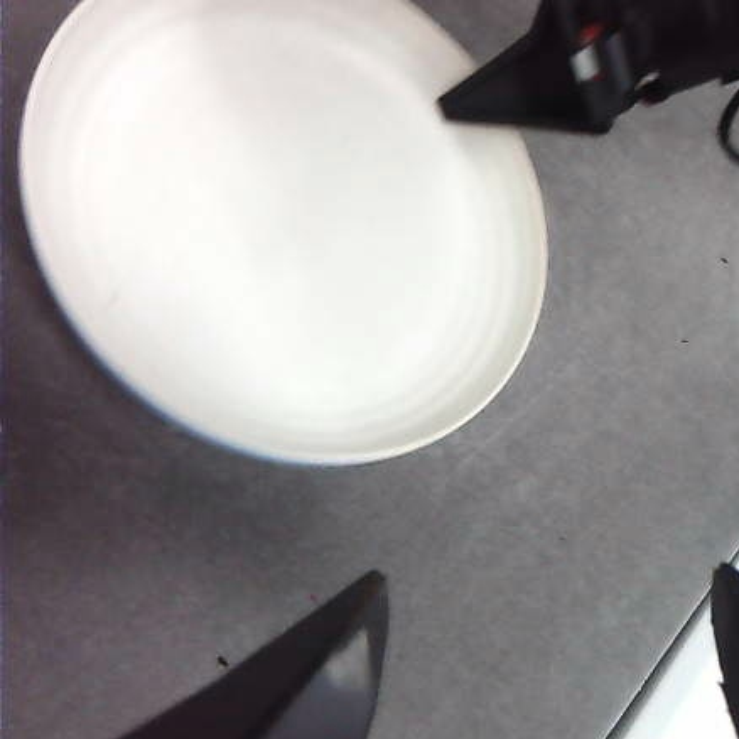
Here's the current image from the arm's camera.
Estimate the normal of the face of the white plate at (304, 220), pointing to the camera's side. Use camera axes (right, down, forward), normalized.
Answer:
[0.30, 0.00, -0.95]
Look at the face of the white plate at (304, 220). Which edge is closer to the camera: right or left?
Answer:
left
